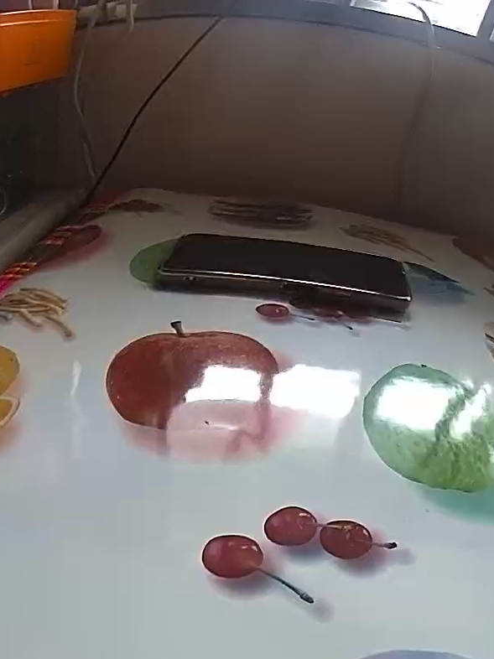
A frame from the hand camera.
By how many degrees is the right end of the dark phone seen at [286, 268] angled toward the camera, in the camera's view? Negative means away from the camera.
1
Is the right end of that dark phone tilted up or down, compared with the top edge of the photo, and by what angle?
7° down
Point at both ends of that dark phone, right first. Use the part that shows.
[413, 289] and [158, 259]
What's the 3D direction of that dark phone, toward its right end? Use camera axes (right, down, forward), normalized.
x=0.99, y=0.12, z=-0.07
